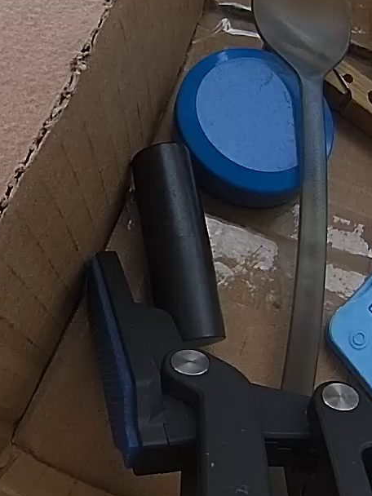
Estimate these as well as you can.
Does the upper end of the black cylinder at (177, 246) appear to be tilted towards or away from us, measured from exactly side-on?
away
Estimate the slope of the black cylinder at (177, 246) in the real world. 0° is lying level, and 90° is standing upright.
3 degrees
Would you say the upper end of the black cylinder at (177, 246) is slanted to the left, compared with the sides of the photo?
yes
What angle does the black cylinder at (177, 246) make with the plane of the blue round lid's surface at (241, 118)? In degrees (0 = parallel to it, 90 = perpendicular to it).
0 degrees
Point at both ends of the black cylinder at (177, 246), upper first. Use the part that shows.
(153, 144) and (198, 348)
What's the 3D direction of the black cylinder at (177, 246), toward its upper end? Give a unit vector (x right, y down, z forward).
(-0.22, -0.94, 0.24)
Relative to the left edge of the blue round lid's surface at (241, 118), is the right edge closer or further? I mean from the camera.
further
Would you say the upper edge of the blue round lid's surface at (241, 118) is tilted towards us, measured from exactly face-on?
no
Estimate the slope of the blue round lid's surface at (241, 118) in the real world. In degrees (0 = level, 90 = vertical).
3 degrees
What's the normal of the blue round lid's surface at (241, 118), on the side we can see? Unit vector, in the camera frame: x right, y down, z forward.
(0.14, -0.28, -0.95)
